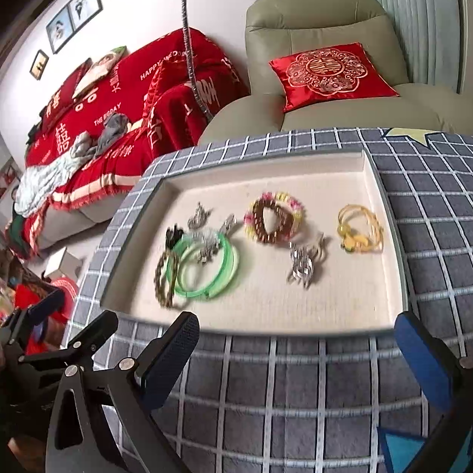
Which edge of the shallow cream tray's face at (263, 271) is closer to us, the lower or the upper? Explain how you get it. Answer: Normal (right, down, forward): [-0.34, -0.61, -0.71]
Result: The lower edge
